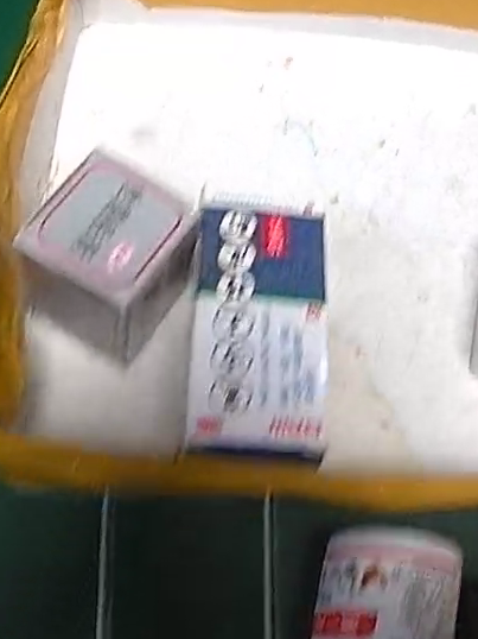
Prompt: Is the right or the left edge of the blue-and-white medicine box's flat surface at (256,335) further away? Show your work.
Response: Normal (right, down, forward): x=0.13, y=-0.47, z=-0.87
Result: right

